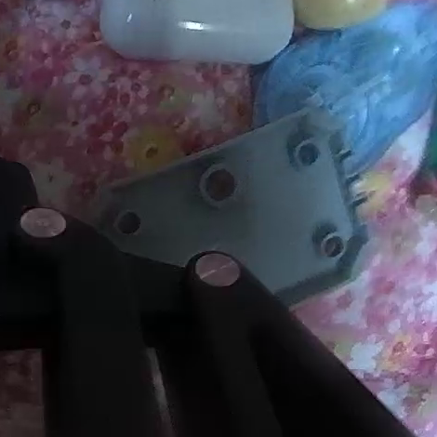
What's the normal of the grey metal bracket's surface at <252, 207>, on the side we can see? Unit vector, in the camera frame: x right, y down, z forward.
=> x=0.12, y=-0.06, z=-0.99
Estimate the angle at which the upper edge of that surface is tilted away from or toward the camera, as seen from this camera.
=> away from the camera by 4 degrees
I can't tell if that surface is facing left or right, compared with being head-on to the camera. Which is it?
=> right
